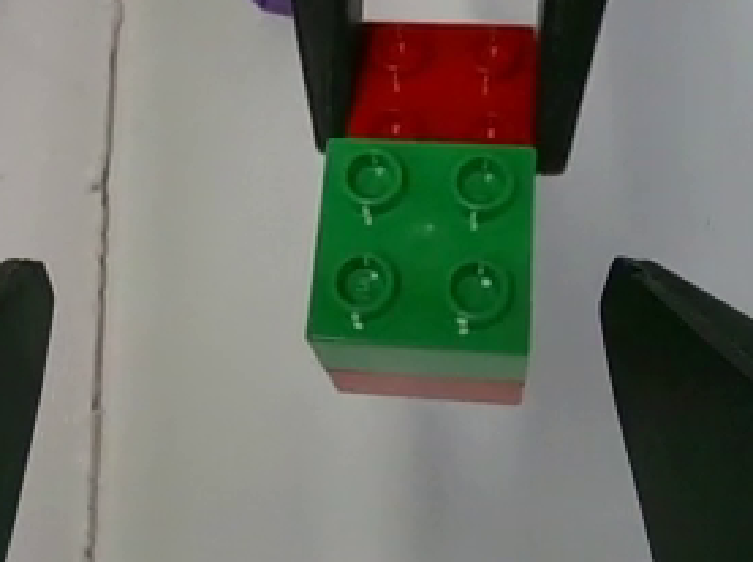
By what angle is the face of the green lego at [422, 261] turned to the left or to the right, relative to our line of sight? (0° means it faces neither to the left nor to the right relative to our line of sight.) Left by 3 degrees.
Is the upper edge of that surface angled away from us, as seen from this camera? Yes.
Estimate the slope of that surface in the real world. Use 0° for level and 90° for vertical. 15 degrees.
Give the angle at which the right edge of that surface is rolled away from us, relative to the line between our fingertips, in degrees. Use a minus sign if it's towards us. -7
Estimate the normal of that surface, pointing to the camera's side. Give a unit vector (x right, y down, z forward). x=-0.10, y=-0.31, z=-0.95
